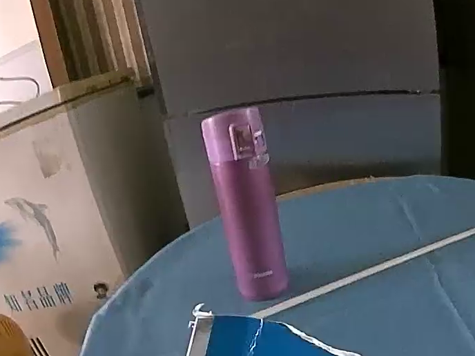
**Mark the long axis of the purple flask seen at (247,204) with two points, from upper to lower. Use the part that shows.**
(226,111) and (266,299)

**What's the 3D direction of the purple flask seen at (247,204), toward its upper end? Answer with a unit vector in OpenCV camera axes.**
x=-0.20, y=-0.92, z=-0.34

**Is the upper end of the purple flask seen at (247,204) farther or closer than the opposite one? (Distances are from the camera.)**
closer

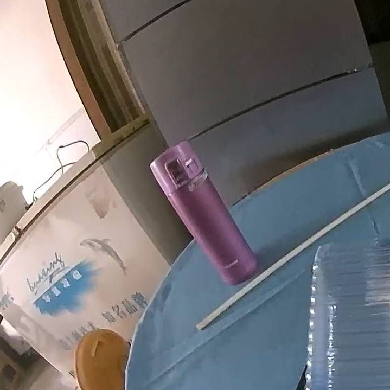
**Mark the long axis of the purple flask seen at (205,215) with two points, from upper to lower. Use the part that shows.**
(165,150) and (248,279)

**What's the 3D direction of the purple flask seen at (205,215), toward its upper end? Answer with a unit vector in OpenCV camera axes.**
x=-0.52, y=-0.79, z=-0.31

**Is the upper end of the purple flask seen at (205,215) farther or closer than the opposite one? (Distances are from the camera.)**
closer

